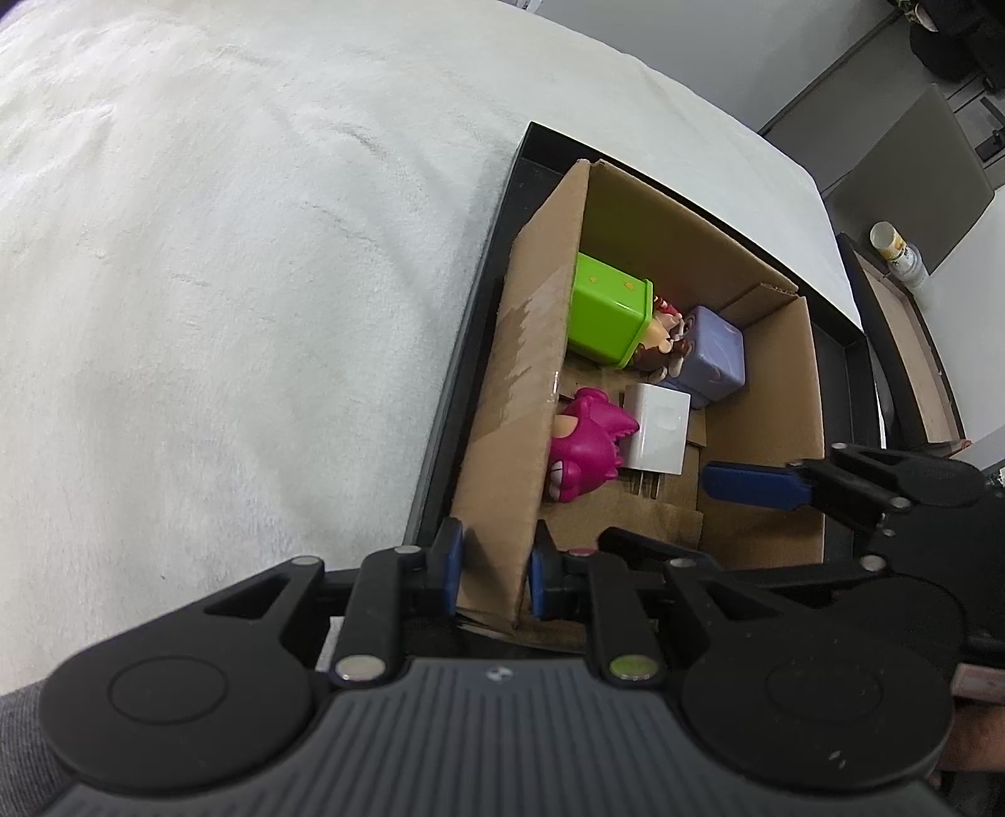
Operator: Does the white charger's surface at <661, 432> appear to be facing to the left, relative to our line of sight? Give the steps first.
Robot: Normal (right, down, forward): x=0.31, y=-0.09, z=-0.95
Result: No.
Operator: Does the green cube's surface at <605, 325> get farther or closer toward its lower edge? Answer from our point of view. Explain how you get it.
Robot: Normal (right, down, forward): x=-0.06, y=0.59, z=-0.80
Result: Farther.
